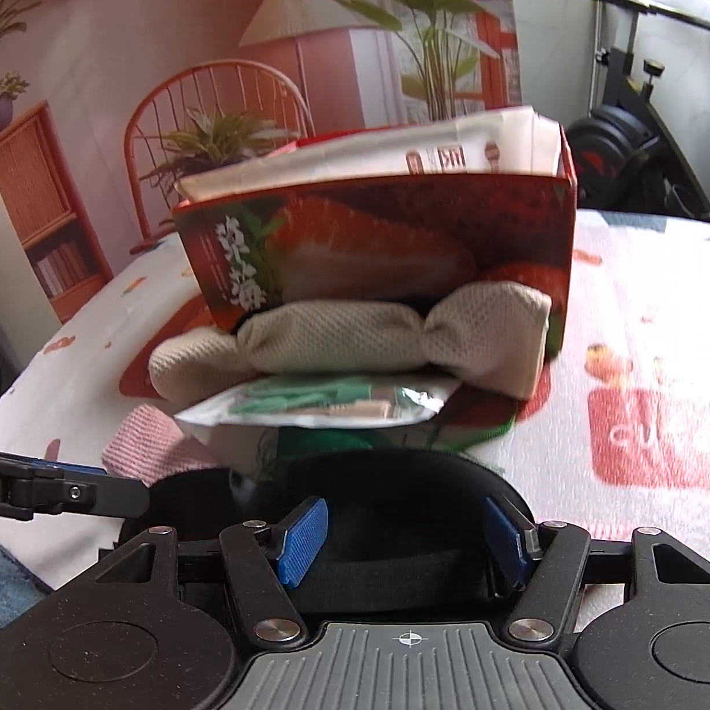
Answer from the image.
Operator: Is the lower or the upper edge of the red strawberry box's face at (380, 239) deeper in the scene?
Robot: Lower.
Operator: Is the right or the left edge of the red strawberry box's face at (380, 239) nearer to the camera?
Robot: Right.
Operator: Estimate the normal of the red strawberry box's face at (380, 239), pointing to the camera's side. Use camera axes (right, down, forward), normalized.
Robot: [-0.37, 0.62, -0.69]
